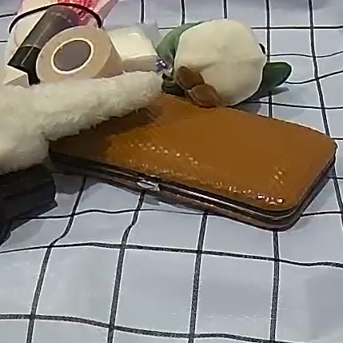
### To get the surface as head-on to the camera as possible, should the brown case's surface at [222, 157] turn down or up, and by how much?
turn it 53° down

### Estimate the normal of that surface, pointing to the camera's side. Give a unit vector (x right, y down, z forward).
x=-0.05, y=-0.78, z=-0.63

